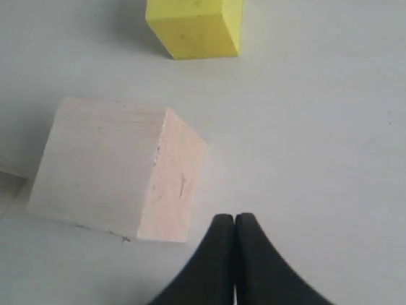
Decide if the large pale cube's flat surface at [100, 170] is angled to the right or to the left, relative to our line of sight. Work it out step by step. Normal (right, down, forward): (-0.33, -0.23, -0.92)
Result: Left.
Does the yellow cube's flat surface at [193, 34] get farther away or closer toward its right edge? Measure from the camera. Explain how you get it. Normal (right, down, forward): (-0.09, 0.96, -0.27)
Result: Closer.
